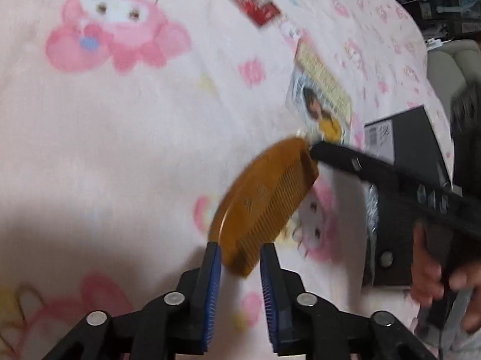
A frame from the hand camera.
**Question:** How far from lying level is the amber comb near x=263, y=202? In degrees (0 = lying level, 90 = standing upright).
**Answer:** 3°.

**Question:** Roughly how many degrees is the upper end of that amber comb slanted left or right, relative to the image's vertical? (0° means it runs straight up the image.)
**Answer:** Right by 36°.

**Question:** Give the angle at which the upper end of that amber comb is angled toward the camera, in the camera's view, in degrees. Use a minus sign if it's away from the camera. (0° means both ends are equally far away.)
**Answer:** -38

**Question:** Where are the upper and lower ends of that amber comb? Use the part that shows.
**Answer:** x=306, y=141 and x=219, y=262

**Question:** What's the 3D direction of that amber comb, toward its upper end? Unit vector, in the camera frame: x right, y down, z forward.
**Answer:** (0.53, -0.62, 0.57)

